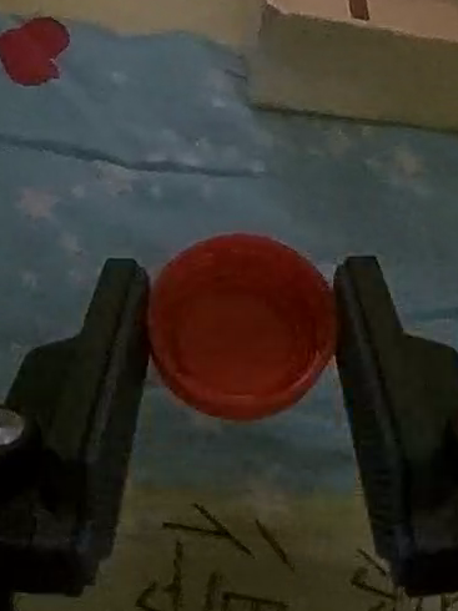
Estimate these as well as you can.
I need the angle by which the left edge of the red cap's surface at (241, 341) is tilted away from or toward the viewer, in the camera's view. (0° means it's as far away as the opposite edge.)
2° toward the viewer
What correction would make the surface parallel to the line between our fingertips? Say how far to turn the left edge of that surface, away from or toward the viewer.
turn it 1° away from the viewer
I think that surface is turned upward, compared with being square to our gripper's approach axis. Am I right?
yes
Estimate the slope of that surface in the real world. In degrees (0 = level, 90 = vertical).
19°
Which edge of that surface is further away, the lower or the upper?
the upper edge
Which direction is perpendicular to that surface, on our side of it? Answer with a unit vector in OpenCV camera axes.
[0.02, -0.23, -0.97]
